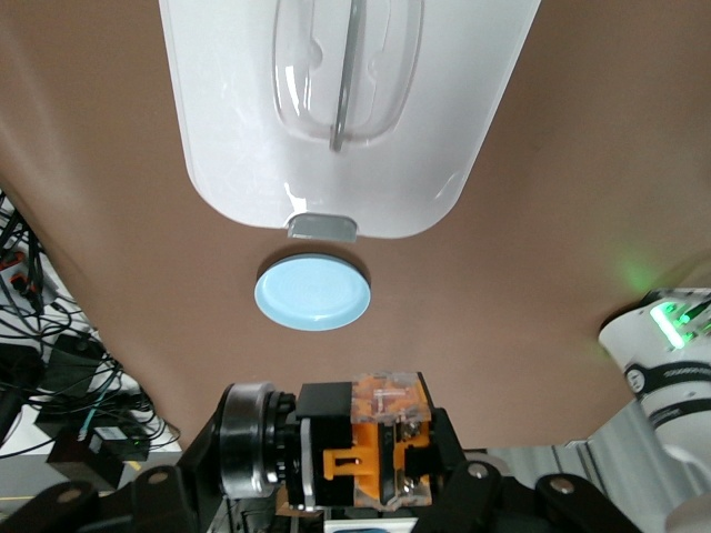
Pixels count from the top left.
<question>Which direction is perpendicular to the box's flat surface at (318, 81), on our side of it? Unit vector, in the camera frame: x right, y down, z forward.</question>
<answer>[0.04, 0.74, -0.68]</answer>
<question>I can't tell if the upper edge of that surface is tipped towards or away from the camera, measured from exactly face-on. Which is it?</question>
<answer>Towards the camera.</answer>
